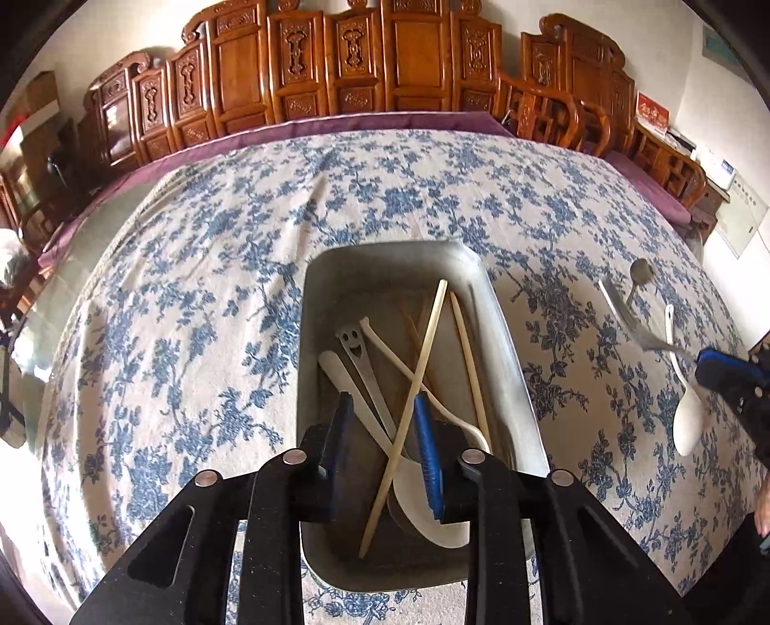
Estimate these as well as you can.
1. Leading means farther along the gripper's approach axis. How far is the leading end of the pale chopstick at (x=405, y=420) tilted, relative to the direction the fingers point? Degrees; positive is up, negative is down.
47
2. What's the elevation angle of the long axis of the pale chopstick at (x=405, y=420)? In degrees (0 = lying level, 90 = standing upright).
5 deg.
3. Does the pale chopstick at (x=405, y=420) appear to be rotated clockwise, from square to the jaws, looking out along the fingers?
Yes.
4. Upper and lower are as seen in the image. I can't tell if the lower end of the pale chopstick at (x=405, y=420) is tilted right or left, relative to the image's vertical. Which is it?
Left.
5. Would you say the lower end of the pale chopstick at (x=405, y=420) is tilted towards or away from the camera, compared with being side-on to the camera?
Towards.
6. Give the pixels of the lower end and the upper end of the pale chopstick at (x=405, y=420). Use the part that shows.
(x=359, y=557) and (x=444, y=279)
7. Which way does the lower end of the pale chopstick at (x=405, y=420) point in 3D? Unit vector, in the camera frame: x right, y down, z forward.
(-0.30, 0.82, -0.49)
